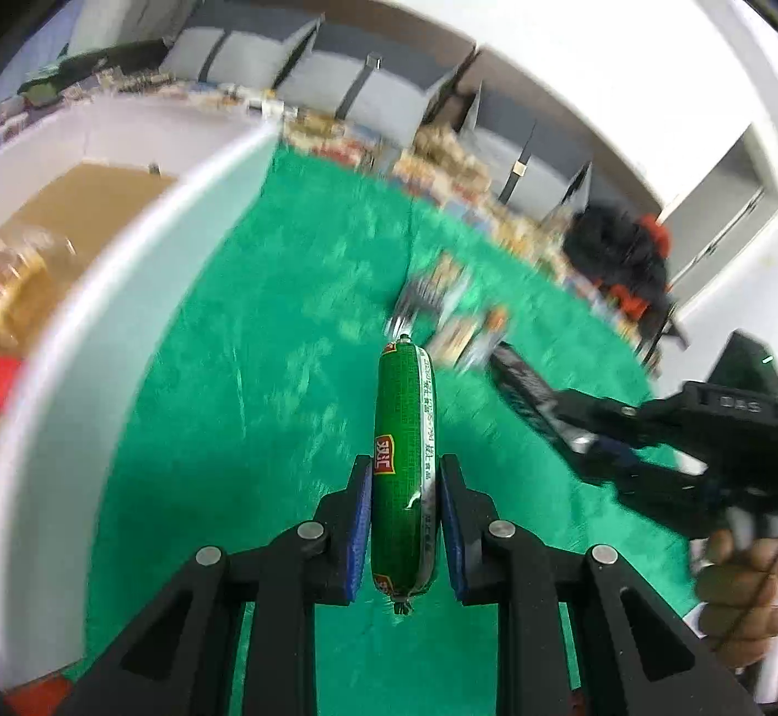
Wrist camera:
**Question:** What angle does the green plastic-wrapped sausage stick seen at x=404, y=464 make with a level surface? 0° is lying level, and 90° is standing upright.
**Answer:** 7 degrees

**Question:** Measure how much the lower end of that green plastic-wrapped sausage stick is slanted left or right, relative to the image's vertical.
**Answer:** Left by 1 degree

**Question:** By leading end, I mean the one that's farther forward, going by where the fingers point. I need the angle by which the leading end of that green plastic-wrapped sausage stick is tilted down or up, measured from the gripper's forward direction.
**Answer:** Up by 46 degrees

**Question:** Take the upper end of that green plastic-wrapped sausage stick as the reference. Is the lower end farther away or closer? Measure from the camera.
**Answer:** Closer

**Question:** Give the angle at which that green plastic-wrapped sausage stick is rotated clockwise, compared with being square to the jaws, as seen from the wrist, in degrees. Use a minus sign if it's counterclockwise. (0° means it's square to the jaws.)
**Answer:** 1

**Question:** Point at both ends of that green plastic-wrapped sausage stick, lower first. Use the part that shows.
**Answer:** x=402, y=614 and x=405, y=313

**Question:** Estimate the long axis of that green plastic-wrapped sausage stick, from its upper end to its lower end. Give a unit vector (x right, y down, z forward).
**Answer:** [-0.03, 0.84, -0.53]

